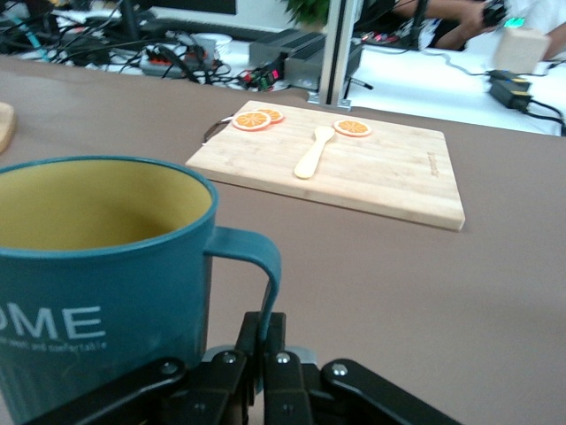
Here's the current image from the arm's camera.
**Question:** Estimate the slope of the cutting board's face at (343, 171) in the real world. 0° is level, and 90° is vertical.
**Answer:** 1 degree

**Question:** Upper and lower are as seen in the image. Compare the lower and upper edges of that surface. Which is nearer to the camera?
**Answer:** the lower edge

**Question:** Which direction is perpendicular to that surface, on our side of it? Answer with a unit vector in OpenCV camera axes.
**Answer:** x=0.06, y=-0.78, z=-0.62

